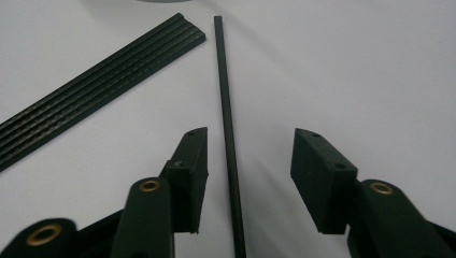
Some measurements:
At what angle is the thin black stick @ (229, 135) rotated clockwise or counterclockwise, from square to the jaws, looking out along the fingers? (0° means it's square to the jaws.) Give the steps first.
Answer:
Ends: upper (217, 16); lower (240, 257)
Axis, lower to upper (right, down, forward): x=-0.09, y=-0.90, z=0.43
Fingers: x=-0.01, y=-0.31, z=0.95
Result: 7° counterclockwise
